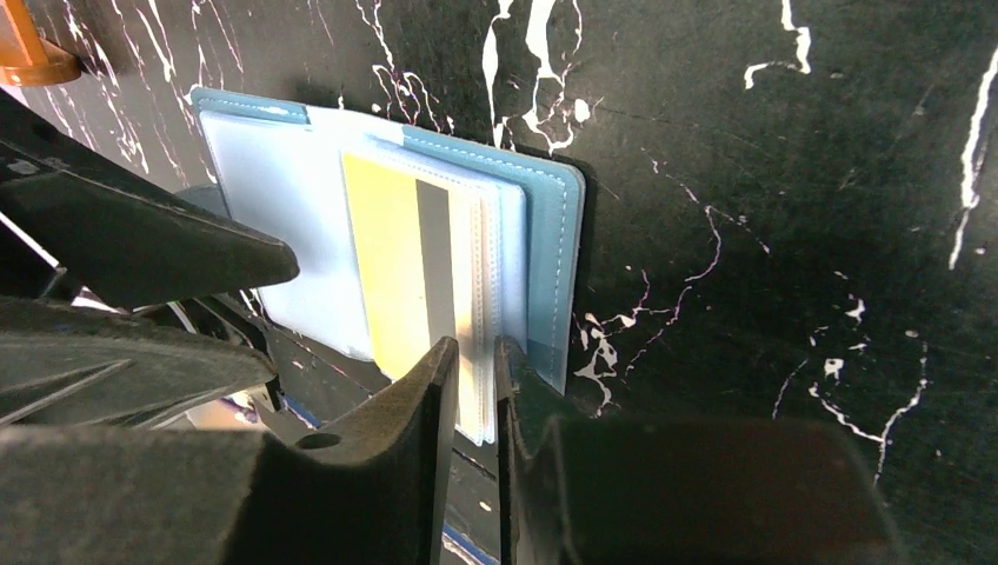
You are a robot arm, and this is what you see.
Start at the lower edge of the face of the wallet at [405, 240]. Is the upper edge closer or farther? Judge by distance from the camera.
closer
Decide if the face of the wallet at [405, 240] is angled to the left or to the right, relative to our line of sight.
to the left
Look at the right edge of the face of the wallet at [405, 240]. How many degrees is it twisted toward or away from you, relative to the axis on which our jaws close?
toward me by 40°
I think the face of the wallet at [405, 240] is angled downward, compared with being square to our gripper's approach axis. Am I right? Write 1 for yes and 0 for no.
0
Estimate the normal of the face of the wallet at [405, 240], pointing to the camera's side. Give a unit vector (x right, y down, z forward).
(-0.63, 0.40, -0.67)
